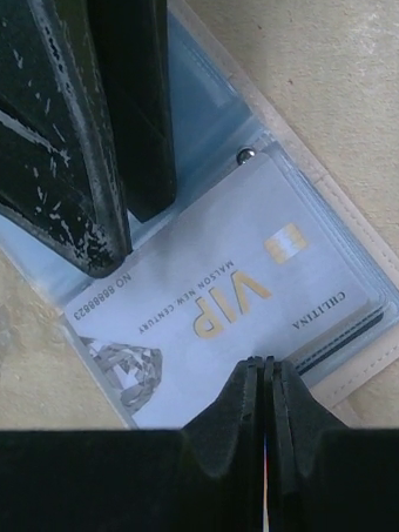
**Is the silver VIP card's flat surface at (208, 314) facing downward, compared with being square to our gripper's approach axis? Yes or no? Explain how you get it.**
Normal (right, down, forward): [-0.36, 0.06, -0.93]
Fingers: [0.09, -0.68, 0.72]
Result: No

